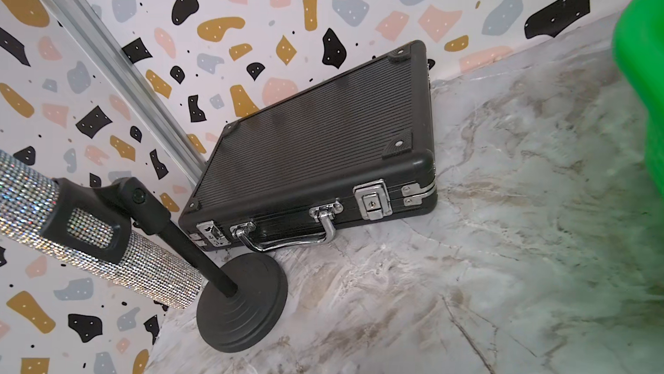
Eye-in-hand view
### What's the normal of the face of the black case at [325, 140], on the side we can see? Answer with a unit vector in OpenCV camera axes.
x=-0.35, y=-0.72, z=-0.60

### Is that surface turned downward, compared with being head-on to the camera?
Nope

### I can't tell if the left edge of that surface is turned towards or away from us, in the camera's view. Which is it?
Away

